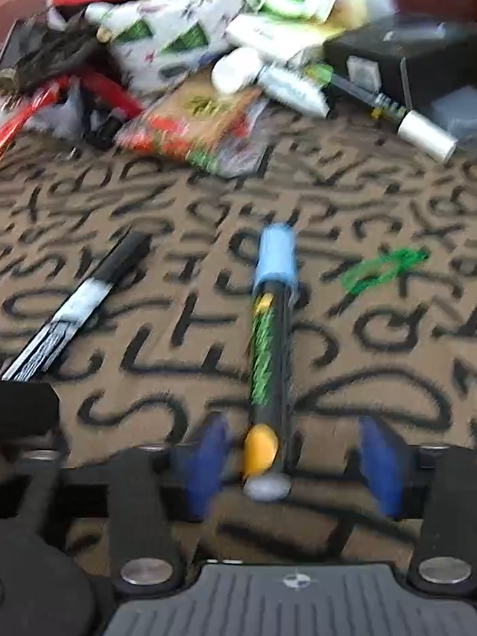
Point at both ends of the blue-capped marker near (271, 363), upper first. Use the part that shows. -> (277, 224) and (266, 501)
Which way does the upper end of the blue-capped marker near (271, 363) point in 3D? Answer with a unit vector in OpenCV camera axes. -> (0.08, -0.73, 0.68)
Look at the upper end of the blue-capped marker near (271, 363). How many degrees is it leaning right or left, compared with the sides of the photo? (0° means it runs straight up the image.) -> right by 2 degrees
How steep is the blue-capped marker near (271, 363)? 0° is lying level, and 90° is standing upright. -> 3 degrees
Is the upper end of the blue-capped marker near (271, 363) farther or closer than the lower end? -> farther
